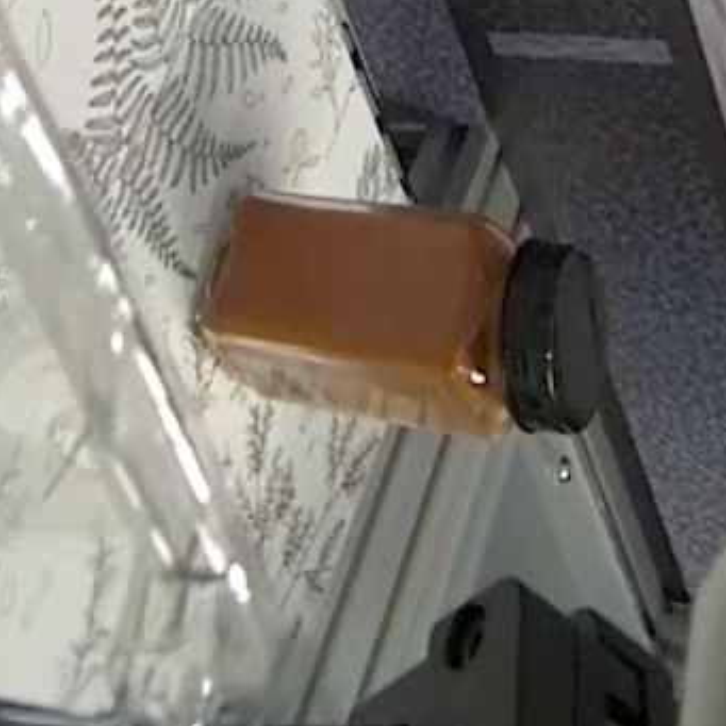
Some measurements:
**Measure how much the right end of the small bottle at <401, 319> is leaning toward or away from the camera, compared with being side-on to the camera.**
Toward by 26 degrees

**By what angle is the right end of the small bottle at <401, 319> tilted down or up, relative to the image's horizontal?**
Down by 7 degrees

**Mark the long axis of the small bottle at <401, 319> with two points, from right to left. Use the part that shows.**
<606, 345> and <203, 293>

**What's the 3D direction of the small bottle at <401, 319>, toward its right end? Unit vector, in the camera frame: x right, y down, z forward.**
[0.88, 0.10, -0.46]

